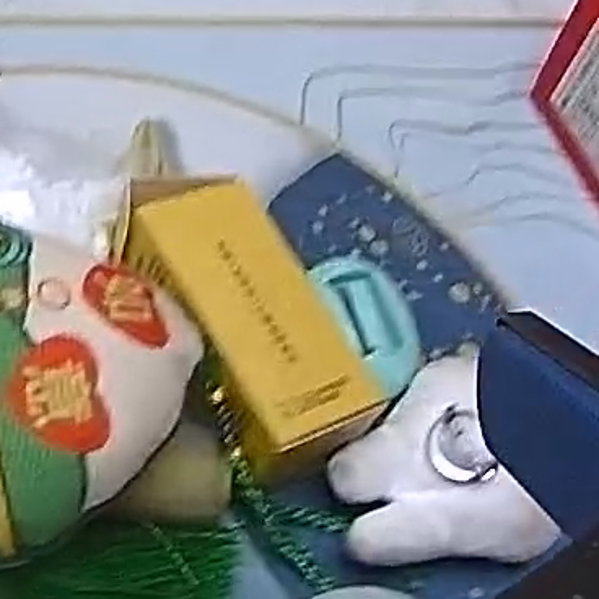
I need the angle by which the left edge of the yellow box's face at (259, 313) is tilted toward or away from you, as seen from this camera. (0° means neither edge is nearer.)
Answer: 18° toward
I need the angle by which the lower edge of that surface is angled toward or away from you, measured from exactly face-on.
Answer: 33° toward
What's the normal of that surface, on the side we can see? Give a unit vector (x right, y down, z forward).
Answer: x=0.28, y=-0.54, z=-0.79
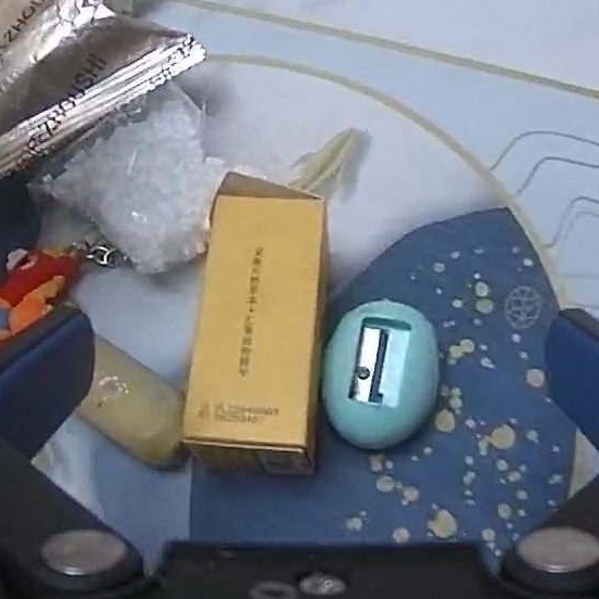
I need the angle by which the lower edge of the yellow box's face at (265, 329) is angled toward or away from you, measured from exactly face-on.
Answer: 23° toward
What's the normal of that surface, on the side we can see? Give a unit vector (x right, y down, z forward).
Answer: x=-0.09, y=-0.42, z=-0.90
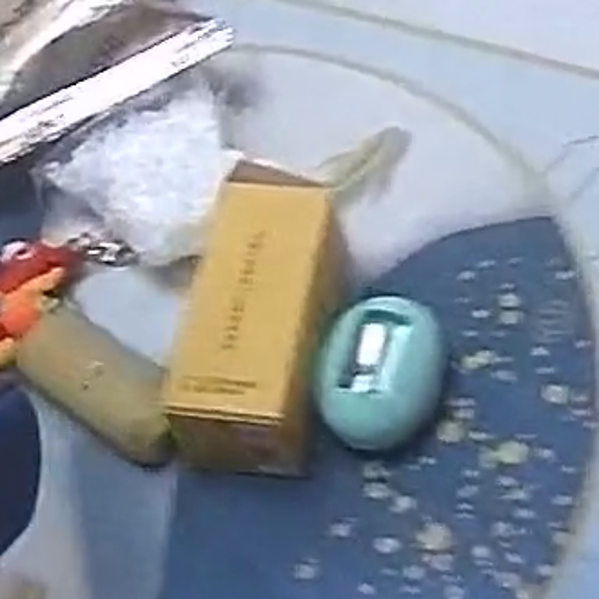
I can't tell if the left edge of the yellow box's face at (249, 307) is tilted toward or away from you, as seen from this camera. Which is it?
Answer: away
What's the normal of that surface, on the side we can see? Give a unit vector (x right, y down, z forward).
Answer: x=-0.18, y=-0.55, z=-0.81
